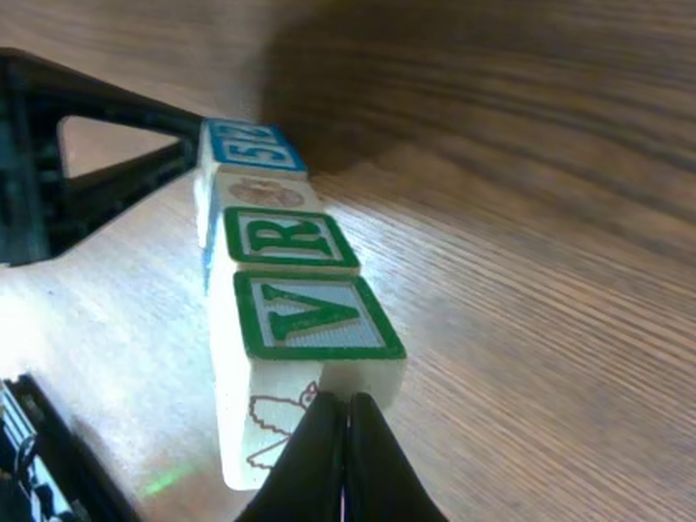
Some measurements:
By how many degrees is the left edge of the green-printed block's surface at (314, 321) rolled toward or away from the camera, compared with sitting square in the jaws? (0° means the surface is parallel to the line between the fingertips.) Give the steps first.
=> Normal (right, down, forward): (0.19, -0.87, -0.46)
Line between the fingertips: (1.00, 0.01, 0.01)
Result: 10 degrees toward.
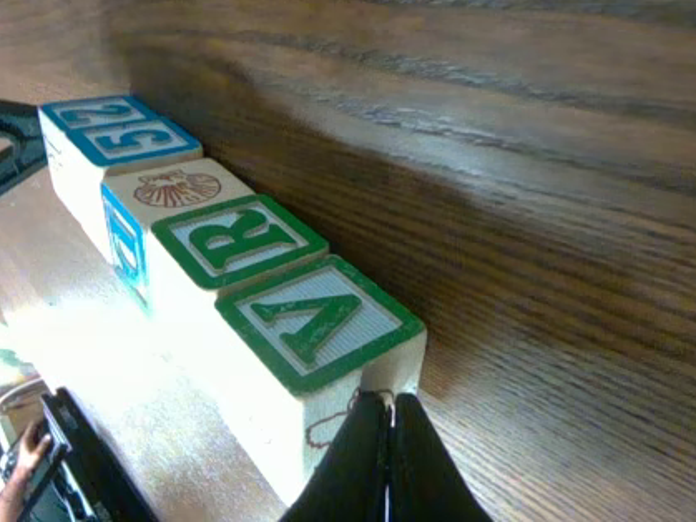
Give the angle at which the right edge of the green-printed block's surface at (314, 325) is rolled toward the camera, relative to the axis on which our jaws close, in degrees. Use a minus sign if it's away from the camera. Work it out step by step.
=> Normal (right, down, forward): (0.08, -0.81, -0.58)
Line between the fingertips: (1.00, 0.01, -0.07)
Result: -6
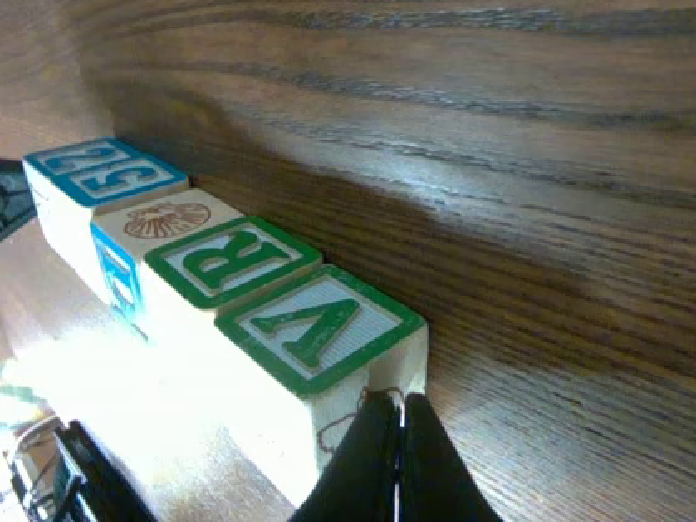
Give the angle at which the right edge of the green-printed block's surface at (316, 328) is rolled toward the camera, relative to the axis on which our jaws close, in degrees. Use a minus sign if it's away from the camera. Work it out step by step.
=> Normal (right, down, forward): (-0.04, -0.83, -0.55)
Line between the fingertips: (1.00, 0.01, -0.09)
Result: 0
